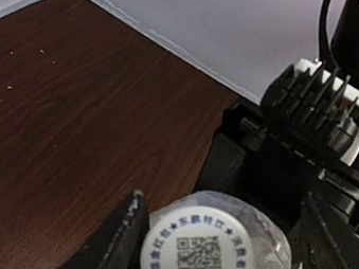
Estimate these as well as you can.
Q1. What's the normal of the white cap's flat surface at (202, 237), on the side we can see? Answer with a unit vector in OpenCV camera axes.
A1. x=-0.09, y=-0.50, z=-0.86

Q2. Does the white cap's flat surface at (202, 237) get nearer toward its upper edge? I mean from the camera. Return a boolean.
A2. false

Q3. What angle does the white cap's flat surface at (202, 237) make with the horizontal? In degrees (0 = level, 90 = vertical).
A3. 24°

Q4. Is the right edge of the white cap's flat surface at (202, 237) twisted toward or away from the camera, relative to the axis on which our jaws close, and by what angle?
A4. 0°

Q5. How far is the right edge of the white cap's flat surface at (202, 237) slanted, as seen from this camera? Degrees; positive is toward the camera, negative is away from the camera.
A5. 3

